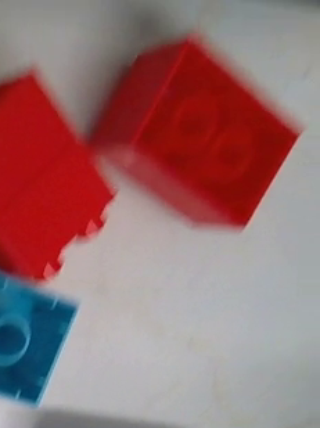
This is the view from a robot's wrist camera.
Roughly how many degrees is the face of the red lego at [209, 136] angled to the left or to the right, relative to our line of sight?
Right by 43 degrees
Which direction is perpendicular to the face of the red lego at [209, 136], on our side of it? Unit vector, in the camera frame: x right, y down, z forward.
x=0.63, y=0.11, z=-0.77
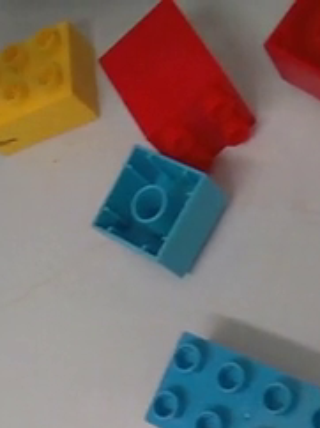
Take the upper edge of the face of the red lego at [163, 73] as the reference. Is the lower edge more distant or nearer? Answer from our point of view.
Nearer
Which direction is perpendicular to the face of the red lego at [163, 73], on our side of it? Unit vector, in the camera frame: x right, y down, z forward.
x=-0.46, y=-0.36, z=-0.81
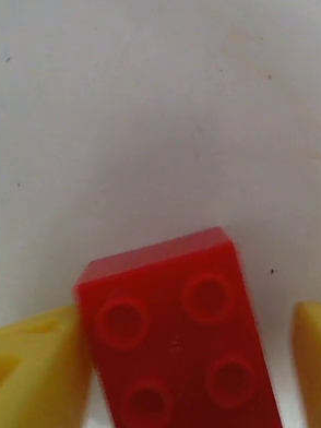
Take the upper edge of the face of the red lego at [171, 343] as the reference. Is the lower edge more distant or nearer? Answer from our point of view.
More distant
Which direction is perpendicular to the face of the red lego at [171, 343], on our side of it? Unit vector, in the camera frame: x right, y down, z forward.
x=-0.06, y=0.13, z=-0.99
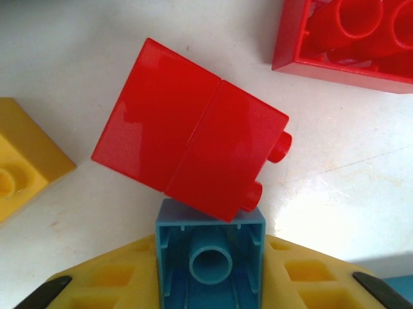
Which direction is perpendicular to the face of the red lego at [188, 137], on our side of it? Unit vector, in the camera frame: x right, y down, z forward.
x=0.08, y=0.20, z=-0.98
